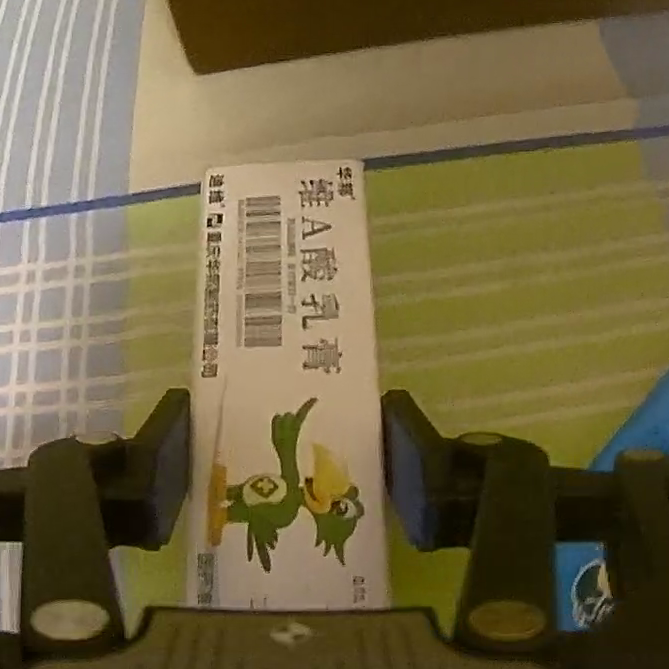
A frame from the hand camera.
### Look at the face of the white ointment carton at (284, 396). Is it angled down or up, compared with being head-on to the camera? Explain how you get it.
Normal (right, down, forward): (0.00, -0.40, -0.92)
Result: up

